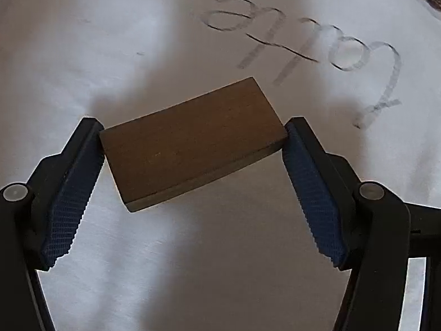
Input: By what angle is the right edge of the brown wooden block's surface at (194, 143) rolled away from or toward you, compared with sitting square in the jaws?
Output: Toward by 1°.
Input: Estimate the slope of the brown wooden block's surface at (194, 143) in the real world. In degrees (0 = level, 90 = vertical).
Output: 7°.
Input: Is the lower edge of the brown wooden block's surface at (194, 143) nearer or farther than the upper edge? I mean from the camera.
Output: Nearer.
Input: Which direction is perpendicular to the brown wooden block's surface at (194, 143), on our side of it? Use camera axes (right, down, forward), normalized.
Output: [0.04, -0.33, -0.94]
